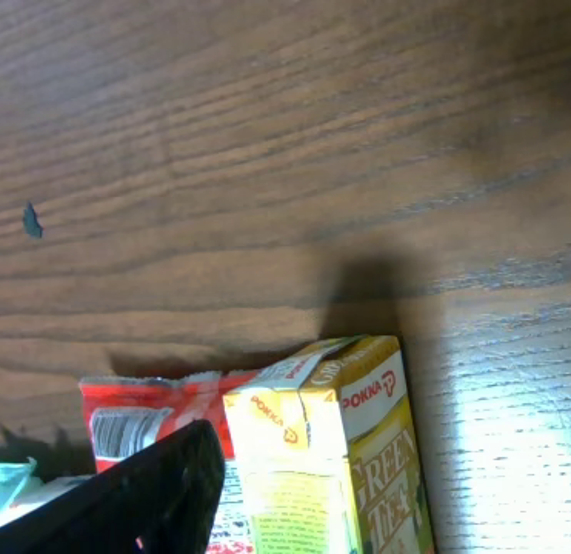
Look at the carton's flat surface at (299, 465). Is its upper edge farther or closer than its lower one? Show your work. Normal (right, down, forward): [-0.54, 0.11, -0.83]
Result: Closer.
